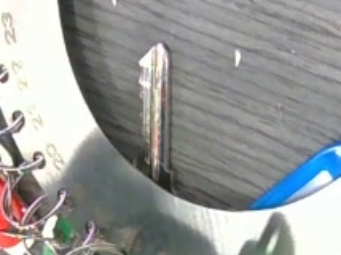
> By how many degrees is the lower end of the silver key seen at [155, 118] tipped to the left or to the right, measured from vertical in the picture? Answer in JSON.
{"direction": "right", "degrees": 1}
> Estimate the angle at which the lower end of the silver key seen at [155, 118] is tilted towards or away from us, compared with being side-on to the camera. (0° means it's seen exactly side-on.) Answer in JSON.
{"direction": "away", "degrees": 9}
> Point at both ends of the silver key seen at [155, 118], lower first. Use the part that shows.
[157, 189] and [153, 43]
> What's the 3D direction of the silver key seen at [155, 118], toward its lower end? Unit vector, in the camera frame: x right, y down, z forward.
x=0.01, y=0.99, z=0.17
